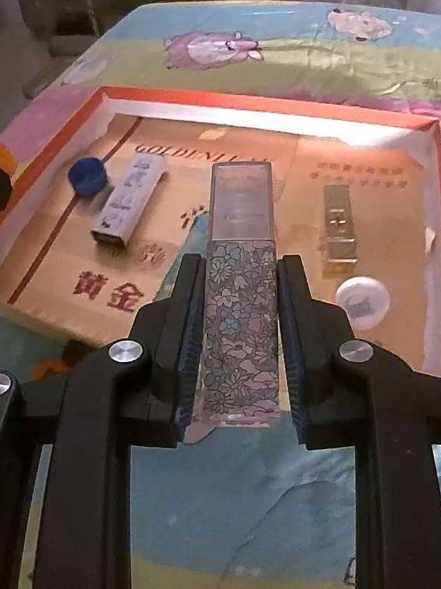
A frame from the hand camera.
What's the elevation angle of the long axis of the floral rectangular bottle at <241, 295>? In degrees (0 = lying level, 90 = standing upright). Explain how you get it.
Ends: upper <240, 162>; lower <242, 427>
Axis, lower to upper (right, down, forward): (0.02, -0.91, 0.41)
Up: (-0.10, -0.53, -0.84)
Result: 8 degrees
